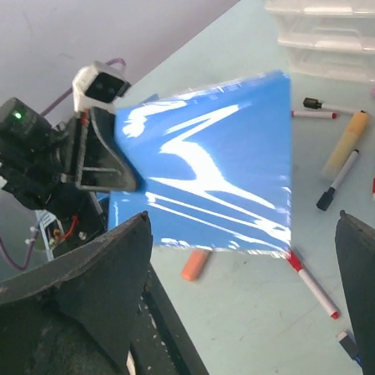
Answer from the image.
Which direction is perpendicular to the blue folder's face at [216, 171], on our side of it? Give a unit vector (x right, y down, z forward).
(-0.61, -0.06, -0.79)
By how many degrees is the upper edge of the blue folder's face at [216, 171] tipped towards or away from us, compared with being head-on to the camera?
7° away.
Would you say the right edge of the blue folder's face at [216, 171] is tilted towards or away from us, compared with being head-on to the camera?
Towards.
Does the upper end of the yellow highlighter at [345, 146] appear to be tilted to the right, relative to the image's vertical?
Yes.
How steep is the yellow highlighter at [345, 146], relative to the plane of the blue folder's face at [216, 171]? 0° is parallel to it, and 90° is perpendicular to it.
19°.
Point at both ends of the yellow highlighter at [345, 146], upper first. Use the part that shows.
[364, 112] and [326, 178]
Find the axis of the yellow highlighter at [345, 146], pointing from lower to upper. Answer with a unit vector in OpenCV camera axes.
(0.54, -0.84, 0.07)
